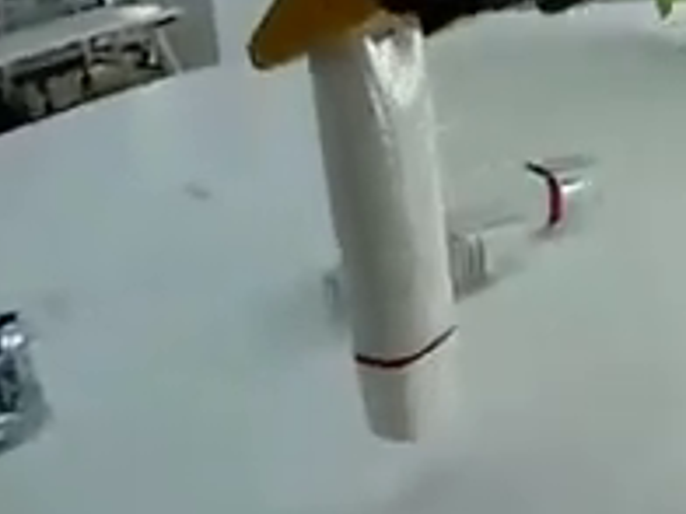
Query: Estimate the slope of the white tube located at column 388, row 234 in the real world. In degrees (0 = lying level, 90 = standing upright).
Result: 80 degrees
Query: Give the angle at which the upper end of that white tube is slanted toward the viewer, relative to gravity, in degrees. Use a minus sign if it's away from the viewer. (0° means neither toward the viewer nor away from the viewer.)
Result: -9
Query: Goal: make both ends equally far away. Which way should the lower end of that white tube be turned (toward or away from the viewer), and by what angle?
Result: Turn it 17 degrees toward the viewer
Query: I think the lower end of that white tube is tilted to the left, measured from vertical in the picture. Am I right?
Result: No
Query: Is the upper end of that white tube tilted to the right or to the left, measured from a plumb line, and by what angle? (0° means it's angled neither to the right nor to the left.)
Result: 3 degrees left
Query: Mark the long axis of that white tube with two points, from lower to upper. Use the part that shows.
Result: column 420, row 438 and column 358, row 30
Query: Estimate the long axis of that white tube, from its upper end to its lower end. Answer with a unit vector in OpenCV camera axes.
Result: x=0.17, y=0.94, z=0.29
